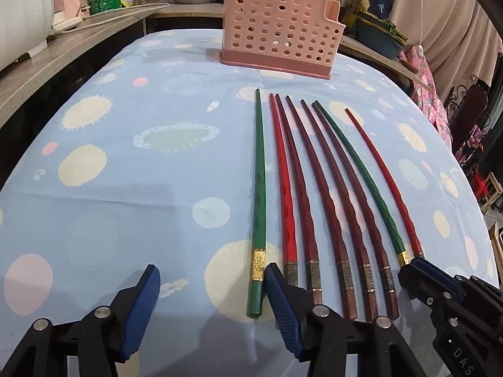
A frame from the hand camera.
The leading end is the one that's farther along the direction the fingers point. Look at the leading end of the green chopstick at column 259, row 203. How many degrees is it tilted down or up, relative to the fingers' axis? Up by 42°.
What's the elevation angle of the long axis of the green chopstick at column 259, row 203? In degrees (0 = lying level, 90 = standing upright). 0°.
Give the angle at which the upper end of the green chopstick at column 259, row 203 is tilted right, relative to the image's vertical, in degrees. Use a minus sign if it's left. 1
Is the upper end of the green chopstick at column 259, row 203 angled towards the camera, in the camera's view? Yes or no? No.
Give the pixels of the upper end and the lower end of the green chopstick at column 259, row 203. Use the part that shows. column 257, row 88 and column 253, row 318
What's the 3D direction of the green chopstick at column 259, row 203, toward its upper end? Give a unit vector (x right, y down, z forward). x=0.03, y=-0.78, z=0.62
